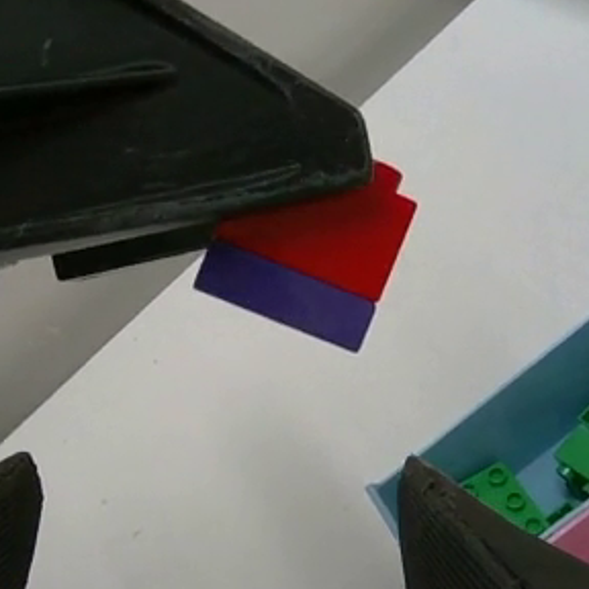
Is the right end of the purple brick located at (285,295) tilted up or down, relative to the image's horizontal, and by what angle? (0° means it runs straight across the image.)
down by 22°
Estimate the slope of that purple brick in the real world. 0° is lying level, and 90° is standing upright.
53°
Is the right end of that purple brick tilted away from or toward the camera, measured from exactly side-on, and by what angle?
away from the camera by 8°
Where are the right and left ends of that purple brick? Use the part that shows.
(367,329) and (202,262)
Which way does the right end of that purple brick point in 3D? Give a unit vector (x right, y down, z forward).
[0.92, 0.37, 0.15]
